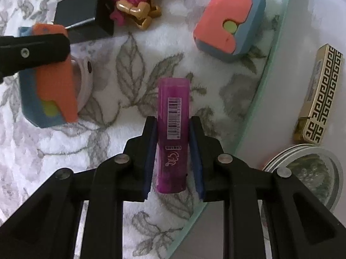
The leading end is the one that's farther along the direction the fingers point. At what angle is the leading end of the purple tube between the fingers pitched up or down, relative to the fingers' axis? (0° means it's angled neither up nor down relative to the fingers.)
69° up
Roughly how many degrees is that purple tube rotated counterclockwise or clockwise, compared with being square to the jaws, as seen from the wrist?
3° clockwise
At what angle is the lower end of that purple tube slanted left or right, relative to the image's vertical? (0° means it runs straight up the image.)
3° left
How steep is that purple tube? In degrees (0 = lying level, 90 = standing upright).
9°
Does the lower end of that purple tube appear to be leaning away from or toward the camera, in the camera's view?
away
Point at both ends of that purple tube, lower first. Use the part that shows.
(170, 193) and (176, 77)
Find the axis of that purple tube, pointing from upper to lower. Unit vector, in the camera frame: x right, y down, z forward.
[-0.05, 0.98, 0.19]
